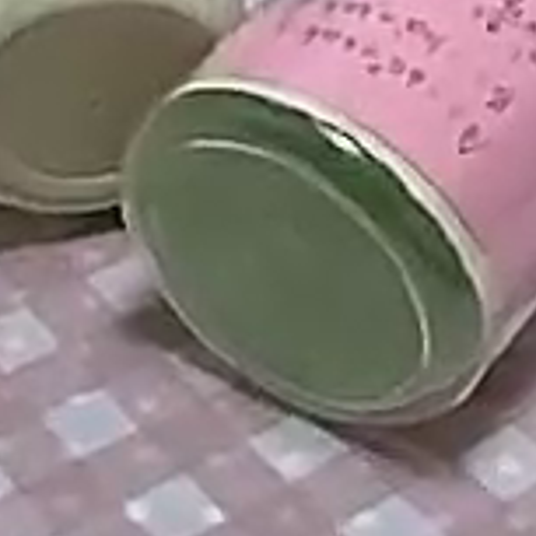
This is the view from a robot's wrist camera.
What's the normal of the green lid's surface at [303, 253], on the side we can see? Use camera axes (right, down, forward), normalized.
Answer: (-0.56, 0.57, -0.60)
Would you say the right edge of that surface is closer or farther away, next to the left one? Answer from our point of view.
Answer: closer
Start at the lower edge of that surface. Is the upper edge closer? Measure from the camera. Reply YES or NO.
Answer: YES
